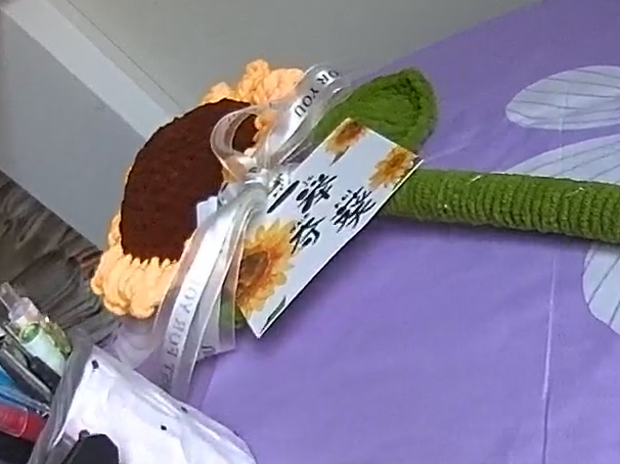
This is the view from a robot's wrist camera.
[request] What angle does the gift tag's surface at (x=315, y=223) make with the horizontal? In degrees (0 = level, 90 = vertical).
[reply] 7 degrees
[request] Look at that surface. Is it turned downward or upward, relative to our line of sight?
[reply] Up
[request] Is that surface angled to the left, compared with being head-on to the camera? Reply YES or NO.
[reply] YES
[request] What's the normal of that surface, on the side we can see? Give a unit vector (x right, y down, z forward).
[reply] (-0.64, -0.56, -0.52)
